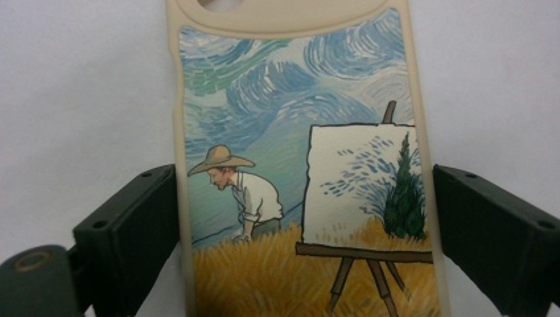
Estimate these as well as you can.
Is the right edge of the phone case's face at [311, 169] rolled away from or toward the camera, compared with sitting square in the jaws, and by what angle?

1 deg away.

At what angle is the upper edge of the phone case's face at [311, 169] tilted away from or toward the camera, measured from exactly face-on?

4 deg away.

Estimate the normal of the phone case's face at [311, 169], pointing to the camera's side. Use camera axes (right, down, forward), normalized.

x=0.01, y=-0.11, z=-0.99

